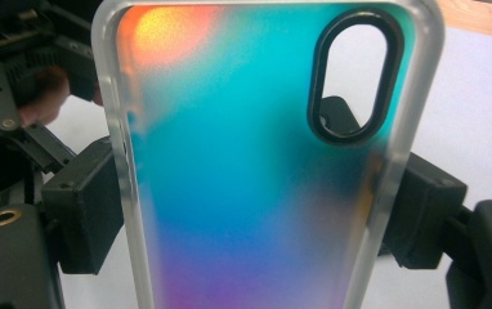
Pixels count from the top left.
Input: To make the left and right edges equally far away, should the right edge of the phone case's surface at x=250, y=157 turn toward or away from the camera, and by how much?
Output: turn it toward the camera by 4 deg
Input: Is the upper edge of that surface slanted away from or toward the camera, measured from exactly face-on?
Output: toward the camera
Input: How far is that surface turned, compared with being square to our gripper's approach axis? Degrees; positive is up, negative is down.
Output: -3
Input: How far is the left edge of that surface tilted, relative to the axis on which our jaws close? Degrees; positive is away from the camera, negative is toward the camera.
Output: 3
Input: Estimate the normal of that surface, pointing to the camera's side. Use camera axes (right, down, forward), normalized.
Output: x=0.05, y=0.36, z=-0.93
